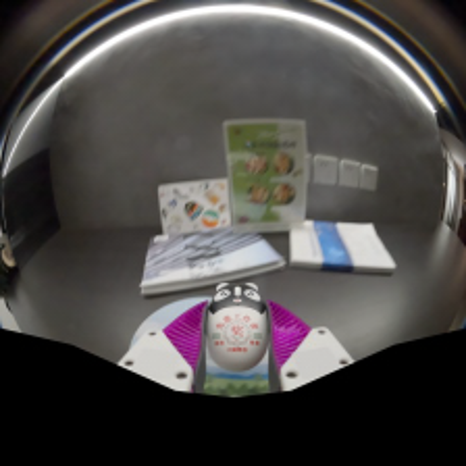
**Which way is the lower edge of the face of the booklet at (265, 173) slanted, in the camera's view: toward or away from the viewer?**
Away

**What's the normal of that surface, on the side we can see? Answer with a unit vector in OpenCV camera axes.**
(-0.04, 0.45, -0.89)

